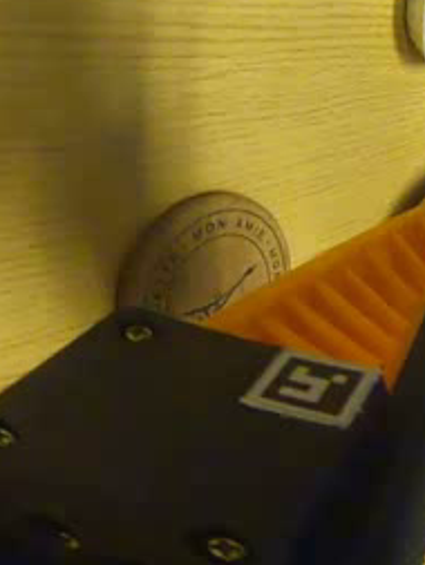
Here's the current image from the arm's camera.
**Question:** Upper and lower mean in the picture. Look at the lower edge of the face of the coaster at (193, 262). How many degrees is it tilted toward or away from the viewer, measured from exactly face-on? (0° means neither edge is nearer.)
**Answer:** 0 deg

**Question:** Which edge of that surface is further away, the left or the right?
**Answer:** The right edge

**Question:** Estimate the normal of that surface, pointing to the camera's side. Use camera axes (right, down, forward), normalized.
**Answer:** [0.71, 0.01, -0.70]

